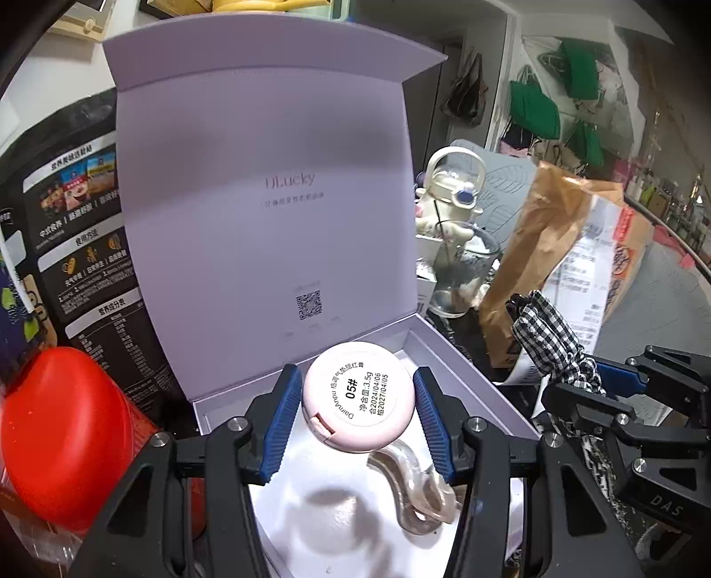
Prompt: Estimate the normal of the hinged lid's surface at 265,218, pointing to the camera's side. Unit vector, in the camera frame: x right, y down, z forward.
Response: x=0.54, y=0.25, z=-0.80

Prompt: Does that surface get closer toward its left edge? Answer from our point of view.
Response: Yes

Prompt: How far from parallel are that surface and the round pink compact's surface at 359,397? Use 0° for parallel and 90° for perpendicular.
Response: 57 degrees

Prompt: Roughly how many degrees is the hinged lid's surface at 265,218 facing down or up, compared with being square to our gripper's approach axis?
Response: Down by 4 degrees

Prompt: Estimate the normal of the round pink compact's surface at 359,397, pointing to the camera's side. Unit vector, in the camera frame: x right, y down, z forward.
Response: x=0.17, y=-0.62, z=-0.76

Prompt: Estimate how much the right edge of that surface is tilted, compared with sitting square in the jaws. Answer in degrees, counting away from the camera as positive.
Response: 9

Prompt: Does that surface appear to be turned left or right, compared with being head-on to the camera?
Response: Right

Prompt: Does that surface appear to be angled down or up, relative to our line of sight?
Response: Up

